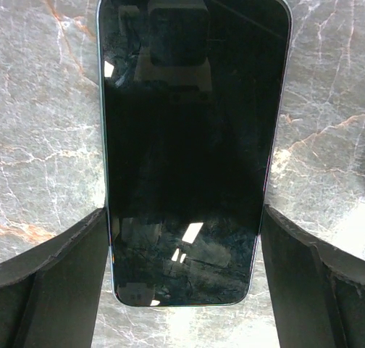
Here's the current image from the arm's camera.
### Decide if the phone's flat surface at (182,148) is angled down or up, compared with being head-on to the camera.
Down.

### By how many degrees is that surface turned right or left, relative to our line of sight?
1 degree left.

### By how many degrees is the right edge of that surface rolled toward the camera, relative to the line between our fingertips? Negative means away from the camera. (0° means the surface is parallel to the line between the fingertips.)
0

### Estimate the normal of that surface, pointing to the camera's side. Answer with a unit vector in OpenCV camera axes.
(-0.01, 0.37, -0.93)

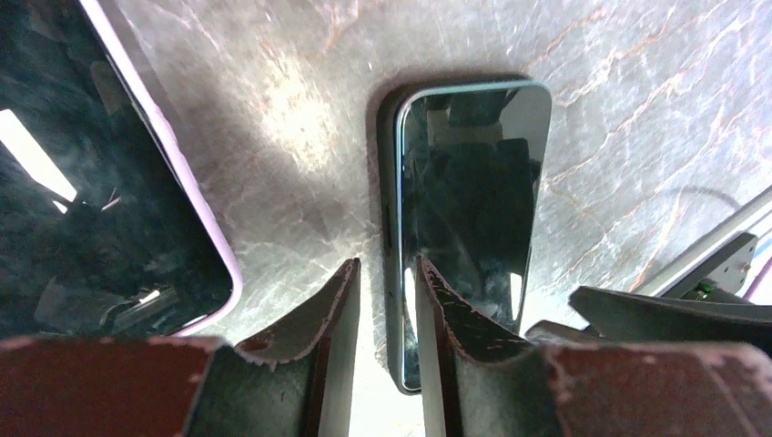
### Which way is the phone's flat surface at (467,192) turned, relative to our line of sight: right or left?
Right.

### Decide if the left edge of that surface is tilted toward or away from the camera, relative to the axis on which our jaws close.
Toward.

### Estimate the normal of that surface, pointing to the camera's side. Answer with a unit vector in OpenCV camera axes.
(0.39, 0.41, -0.82)

